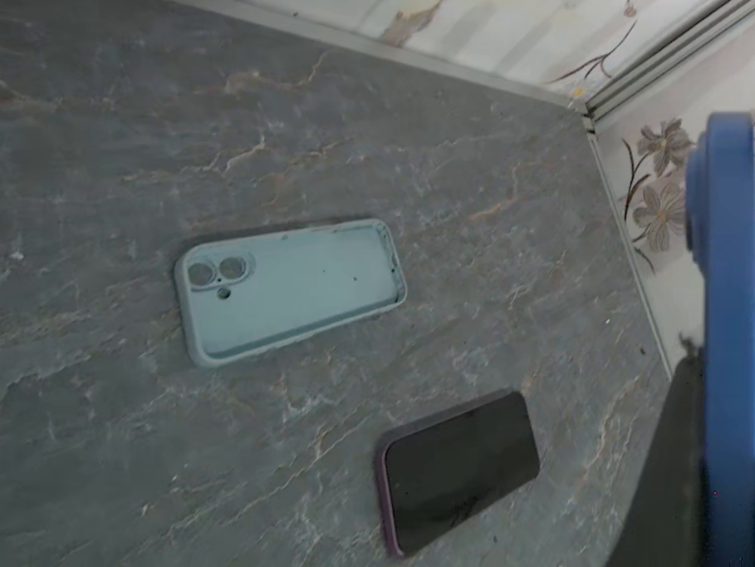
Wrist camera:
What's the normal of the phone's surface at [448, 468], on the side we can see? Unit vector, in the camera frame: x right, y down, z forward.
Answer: (0.56, -0.35, -0.75)
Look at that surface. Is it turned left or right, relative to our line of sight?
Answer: Right
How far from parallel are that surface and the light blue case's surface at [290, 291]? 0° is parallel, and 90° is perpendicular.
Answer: 1°
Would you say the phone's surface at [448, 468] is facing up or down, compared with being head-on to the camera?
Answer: Up
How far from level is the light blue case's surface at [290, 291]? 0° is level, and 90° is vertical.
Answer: 2°
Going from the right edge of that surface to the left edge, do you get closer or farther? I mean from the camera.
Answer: Closer
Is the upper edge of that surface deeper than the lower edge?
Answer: Yes
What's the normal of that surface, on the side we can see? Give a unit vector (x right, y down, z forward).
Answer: (0.57, -0.34, -0.75)
